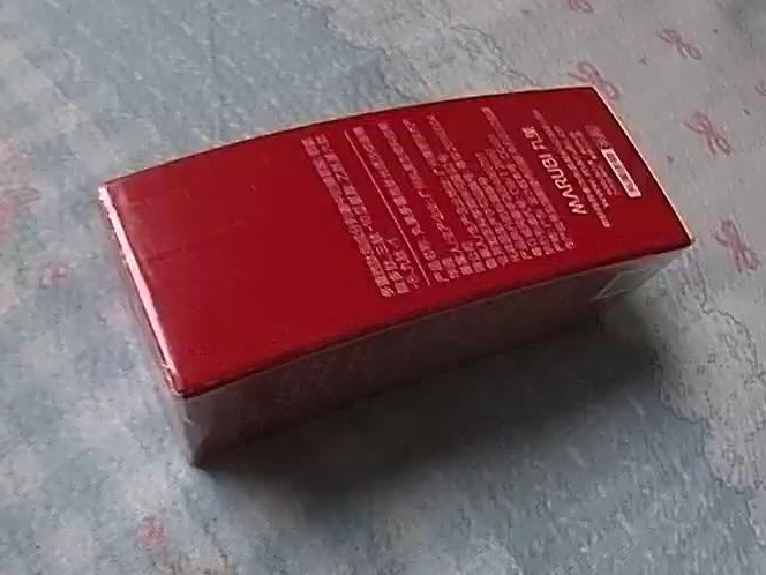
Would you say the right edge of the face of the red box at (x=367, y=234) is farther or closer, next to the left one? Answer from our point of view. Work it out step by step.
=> Normal (right, down, forward): [0.24, -0.45, -0.86]
Result: farther
